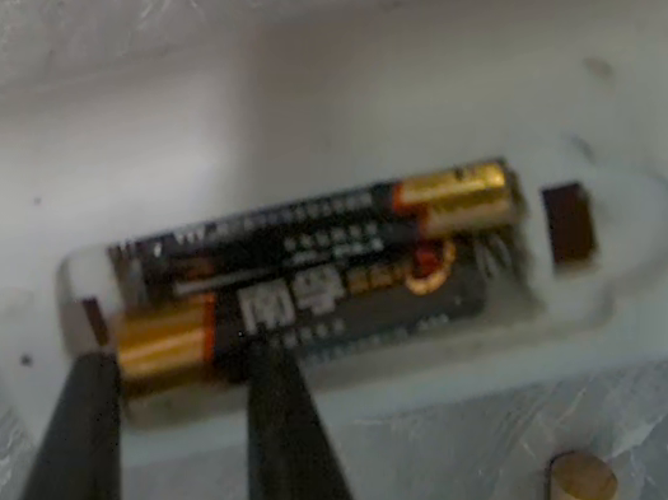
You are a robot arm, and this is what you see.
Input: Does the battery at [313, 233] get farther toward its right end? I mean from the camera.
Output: No
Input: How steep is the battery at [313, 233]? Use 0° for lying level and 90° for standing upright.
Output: 23 degrees
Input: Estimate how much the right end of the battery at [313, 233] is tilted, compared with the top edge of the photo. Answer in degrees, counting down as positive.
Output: -14
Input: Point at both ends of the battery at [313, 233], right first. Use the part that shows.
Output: [515, 183] and [114, 282]
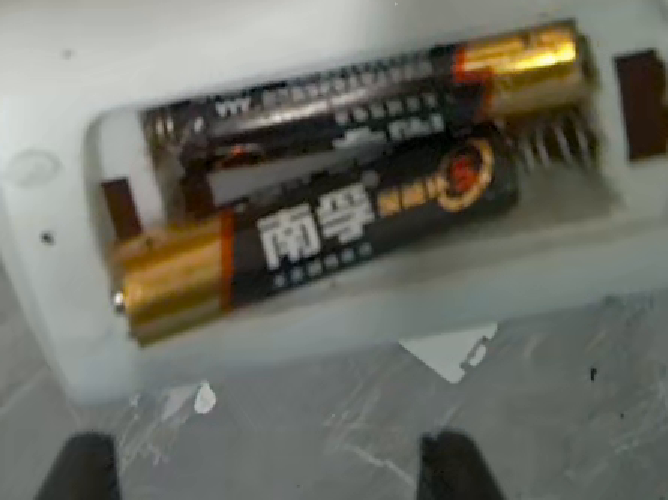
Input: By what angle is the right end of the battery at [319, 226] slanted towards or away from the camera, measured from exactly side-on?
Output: 3 degrees towards the camera
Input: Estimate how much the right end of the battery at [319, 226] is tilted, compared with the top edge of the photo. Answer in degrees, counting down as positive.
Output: -20
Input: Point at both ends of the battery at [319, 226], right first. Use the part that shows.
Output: [519, 154] and [113, 299]
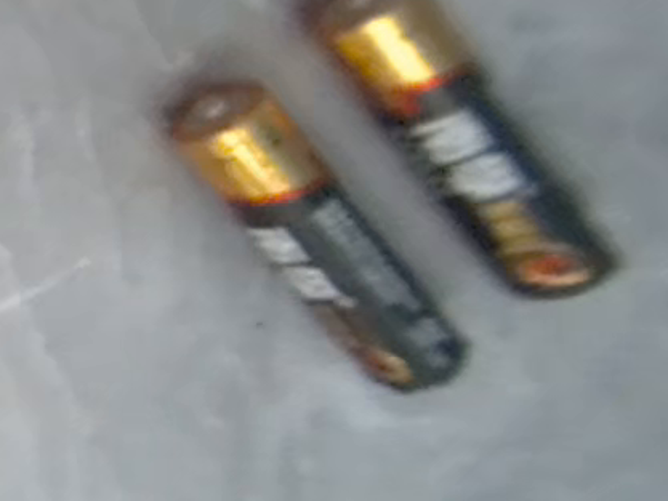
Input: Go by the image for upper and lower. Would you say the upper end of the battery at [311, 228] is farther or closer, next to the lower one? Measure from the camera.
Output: Closer
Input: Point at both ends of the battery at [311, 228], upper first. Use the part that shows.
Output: [201, 86] and [434, 386]
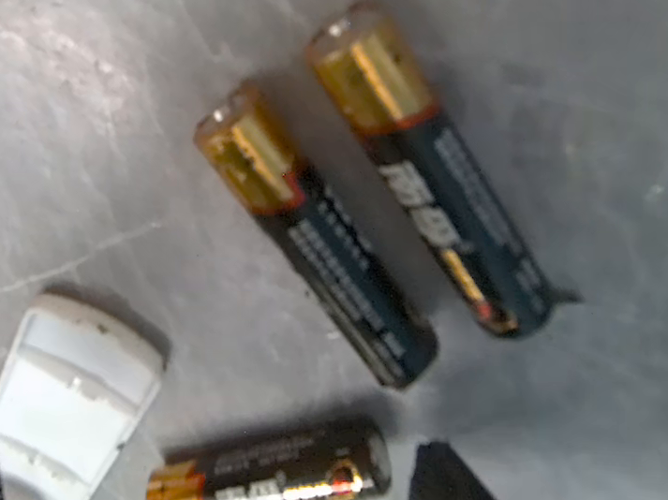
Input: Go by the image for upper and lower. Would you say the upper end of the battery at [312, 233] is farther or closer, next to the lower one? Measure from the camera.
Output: Closer
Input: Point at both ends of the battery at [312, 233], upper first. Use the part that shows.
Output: [218, 103] and [416, 377]
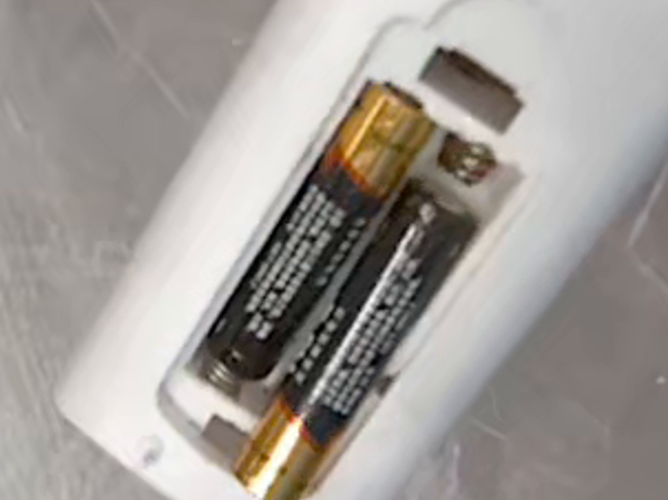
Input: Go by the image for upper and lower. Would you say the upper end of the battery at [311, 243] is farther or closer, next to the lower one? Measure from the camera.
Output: Closer
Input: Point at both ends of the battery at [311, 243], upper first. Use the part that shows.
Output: [408, 94] and [217, 387]
